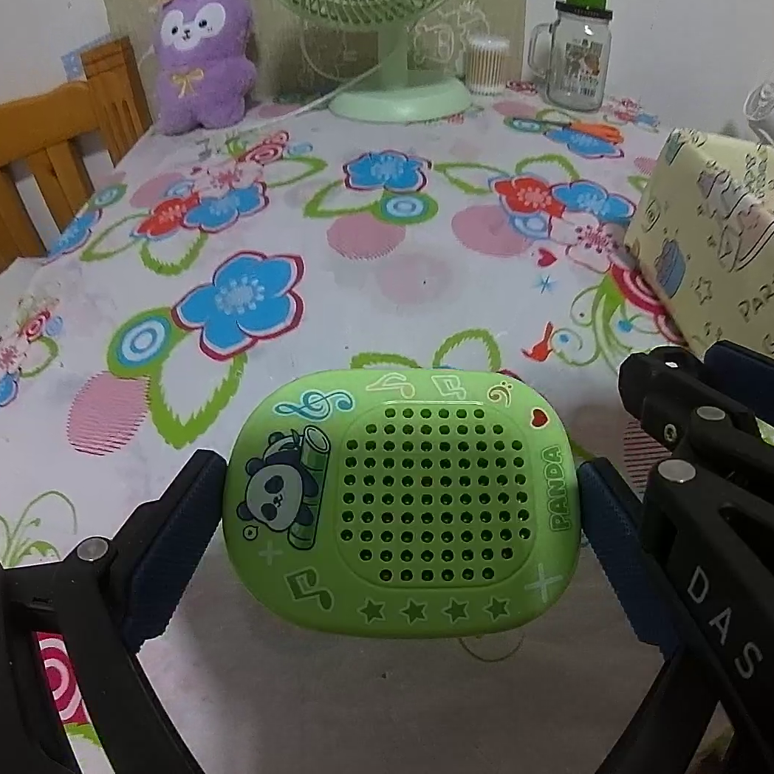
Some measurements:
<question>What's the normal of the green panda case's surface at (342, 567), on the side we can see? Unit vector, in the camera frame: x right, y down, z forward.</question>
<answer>[-0.02, -0.49, -0.87]</answer>
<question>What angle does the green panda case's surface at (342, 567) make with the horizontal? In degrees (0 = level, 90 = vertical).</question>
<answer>7 degrees</answer>
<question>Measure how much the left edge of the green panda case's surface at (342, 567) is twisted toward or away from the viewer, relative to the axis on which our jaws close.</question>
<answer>1 degree away from the viewer</answer>
